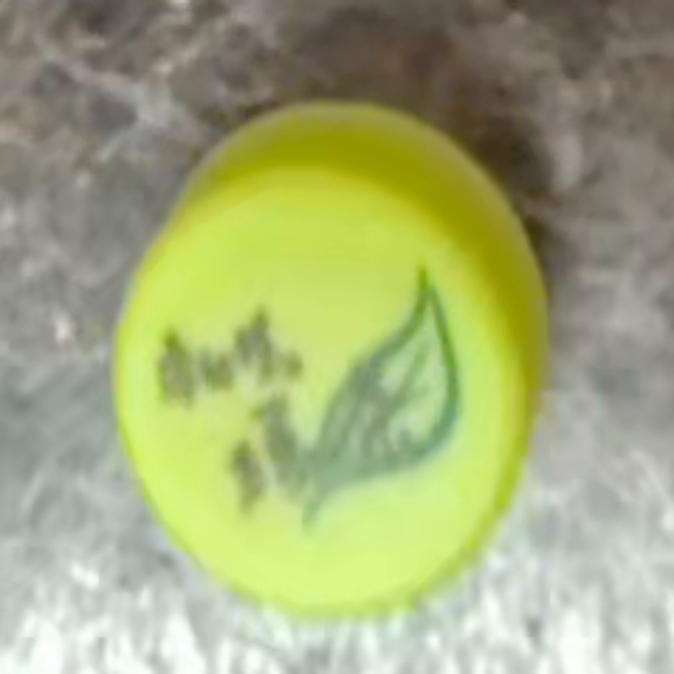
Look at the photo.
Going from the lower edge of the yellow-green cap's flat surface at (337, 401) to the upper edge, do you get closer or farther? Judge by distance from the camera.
Closer
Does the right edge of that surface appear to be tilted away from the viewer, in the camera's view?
No
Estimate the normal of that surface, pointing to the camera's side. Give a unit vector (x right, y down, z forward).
x=-0.20, y=0.37, z=-0.91
